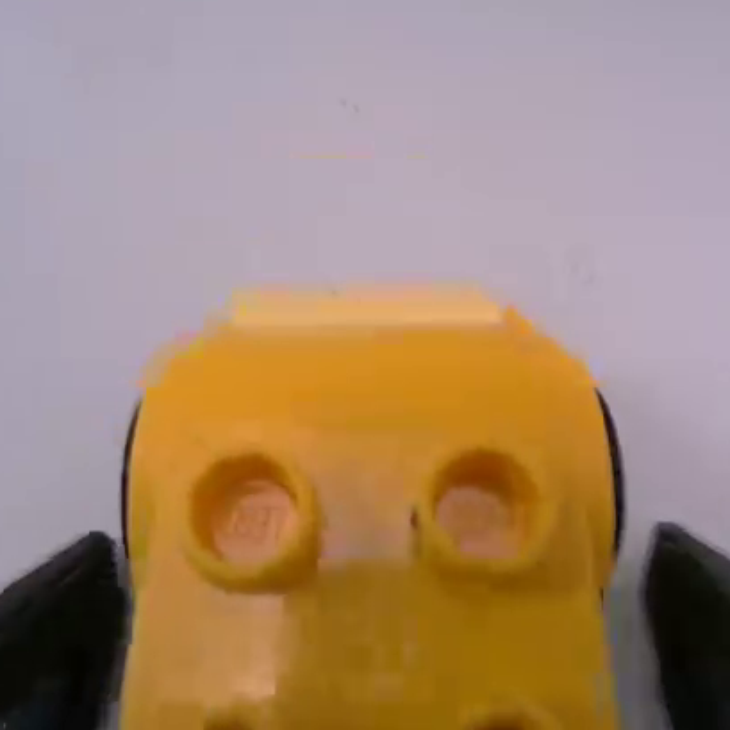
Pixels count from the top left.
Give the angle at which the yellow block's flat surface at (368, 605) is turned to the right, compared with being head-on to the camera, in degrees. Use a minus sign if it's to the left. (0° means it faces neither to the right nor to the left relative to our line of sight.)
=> 4
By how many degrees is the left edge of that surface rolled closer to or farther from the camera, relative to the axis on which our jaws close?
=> 5 degrees closer.
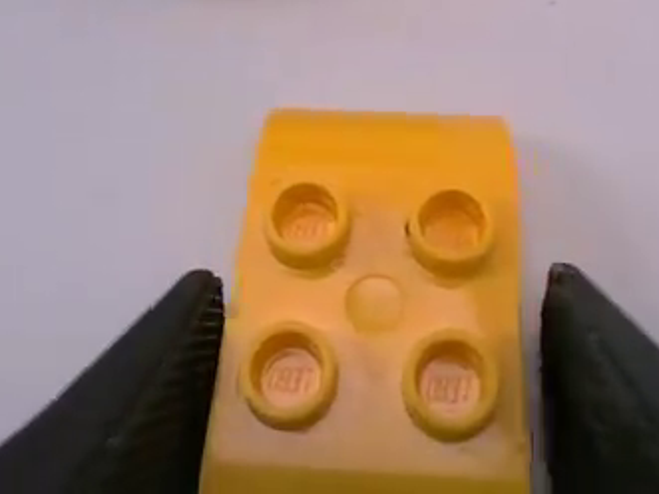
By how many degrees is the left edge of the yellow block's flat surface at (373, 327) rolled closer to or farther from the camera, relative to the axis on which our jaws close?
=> 1 degree closer.
